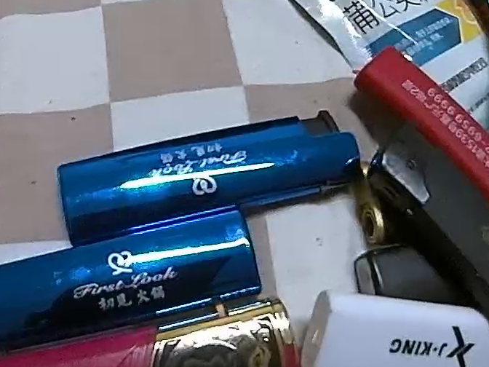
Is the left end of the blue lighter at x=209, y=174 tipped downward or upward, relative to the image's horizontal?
Down
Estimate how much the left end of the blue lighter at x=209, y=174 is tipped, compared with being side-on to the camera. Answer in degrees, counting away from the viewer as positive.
-11
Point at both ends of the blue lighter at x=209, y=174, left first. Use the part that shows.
x=61, y=207 and x=357, y=146
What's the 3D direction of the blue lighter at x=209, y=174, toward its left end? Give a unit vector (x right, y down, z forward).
(-0.95, 0.20, -0.24)
